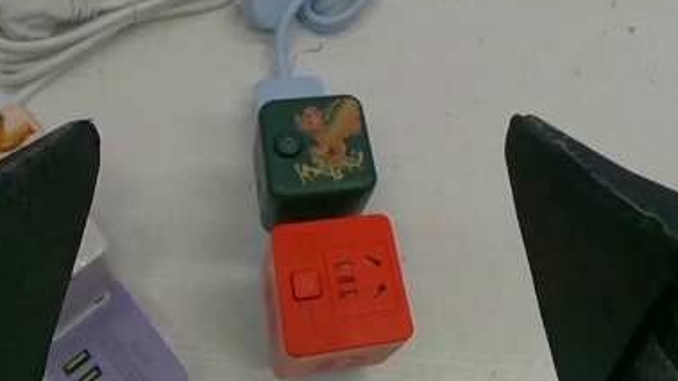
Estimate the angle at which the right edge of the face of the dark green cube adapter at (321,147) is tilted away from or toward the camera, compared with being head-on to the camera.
8° away
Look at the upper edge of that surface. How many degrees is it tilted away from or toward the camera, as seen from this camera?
25° away
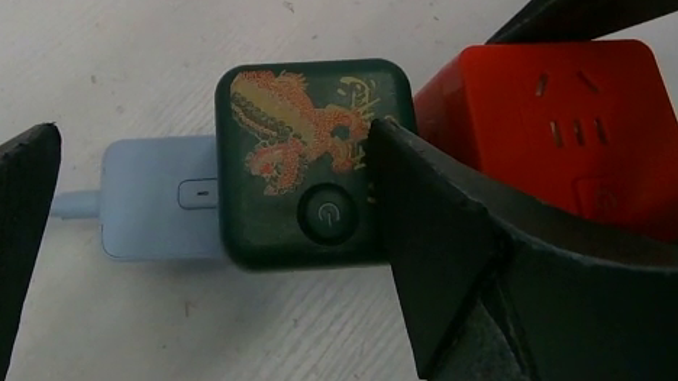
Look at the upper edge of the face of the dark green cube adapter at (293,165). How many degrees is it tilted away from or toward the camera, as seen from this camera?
11° away
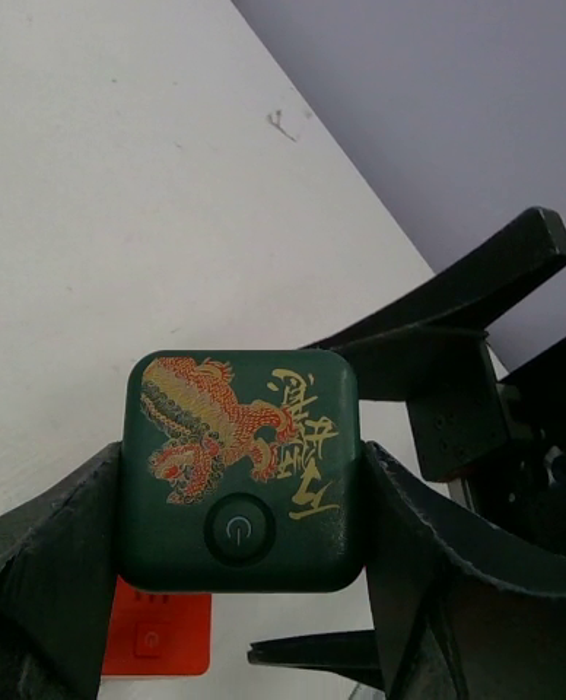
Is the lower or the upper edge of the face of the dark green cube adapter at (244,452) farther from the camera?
upper
